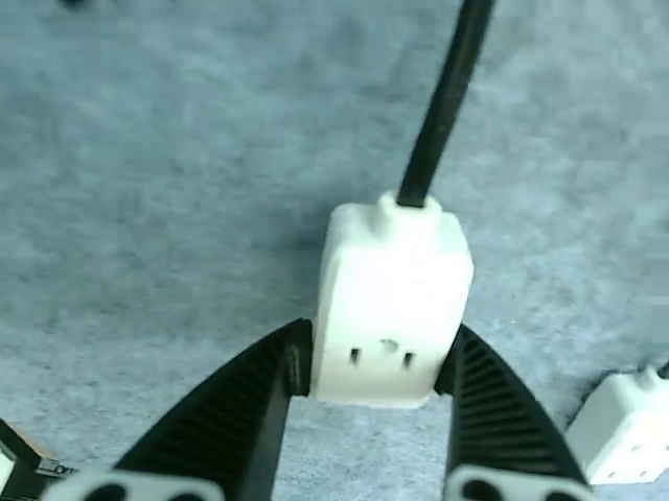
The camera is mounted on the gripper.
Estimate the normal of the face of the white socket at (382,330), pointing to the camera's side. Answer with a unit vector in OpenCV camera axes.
x=-0.04, y=0.61, z=-0.79

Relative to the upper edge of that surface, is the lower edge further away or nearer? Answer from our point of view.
Further away.

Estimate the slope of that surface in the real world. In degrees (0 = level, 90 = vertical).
5 degrees.

